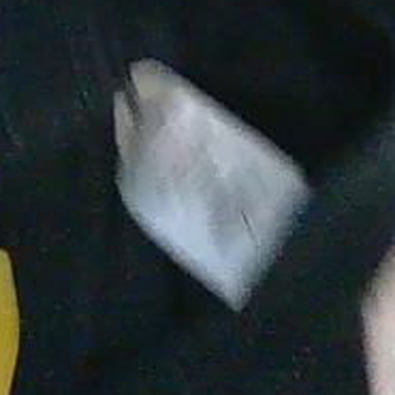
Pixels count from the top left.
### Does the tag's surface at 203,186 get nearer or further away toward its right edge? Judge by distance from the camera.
Nearer

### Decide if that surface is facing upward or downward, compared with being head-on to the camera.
Downward

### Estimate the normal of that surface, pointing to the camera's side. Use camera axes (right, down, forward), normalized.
x=-0.21, y=0.27, z=-0.94

